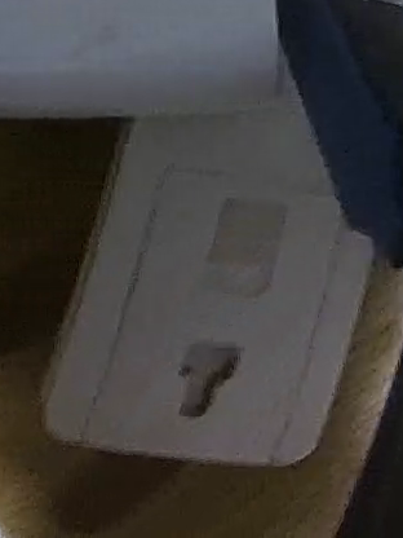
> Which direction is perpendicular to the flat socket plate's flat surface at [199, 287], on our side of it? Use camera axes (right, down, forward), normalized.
[0.18, 0.21, -0.96]
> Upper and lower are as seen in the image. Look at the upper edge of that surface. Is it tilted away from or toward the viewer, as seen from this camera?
Toward
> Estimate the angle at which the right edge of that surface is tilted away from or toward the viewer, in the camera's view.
10 degrees away
